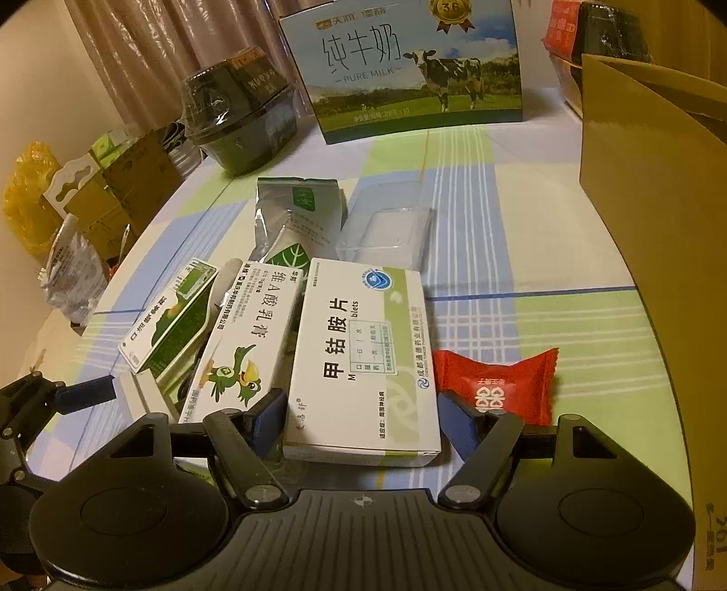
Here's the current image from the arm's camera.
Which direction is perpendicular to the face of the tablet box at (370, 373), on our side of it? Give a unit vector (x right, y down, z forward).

x=0.07, y=-0.68, z=-0.73

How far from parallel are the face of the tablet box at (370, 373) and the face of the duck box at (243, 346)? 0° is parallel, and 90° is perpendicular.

1 deg

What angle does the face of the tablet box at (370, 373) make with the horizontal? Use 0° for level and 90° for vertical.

19 deg

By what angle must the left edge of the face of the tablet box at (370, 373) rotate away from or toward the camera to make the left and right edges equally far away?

turn it away from the camera by 6 deg

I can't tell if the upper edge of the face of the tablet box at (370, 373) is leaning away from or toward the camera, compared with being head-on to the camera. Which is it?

away

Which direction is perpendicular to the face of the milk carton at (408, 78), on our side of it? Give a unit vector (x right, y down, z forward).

x=-0.14, y=0.77, z=-0.62

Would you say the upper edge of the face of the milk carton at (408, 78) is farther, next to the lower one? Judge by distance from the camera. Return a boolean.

false

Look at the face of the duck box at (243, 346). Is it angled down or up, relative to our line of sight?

up

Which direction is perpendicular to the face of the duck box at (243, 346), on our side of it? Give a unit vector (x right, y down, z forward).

x=0.08, y=-0.68, z=-0.73

